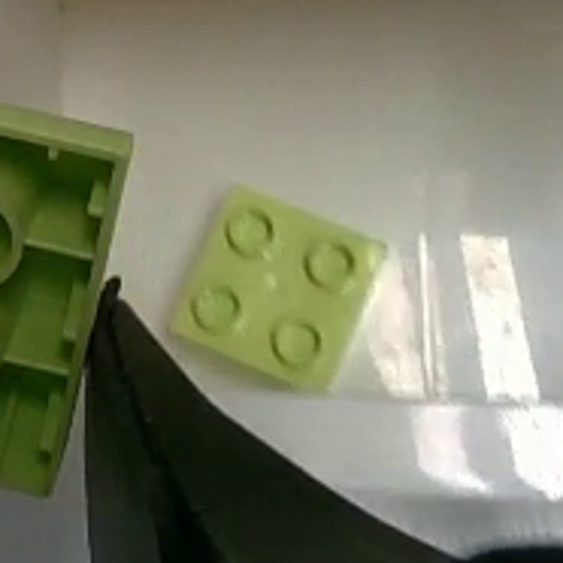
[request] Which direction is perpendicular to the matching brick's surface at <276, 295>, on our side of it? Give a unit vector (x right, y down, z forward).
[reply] (0.06, -0.34, -0.94)
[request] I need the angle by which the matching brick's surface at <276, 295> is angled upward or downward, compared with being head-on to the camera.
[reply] 19 degrees up.
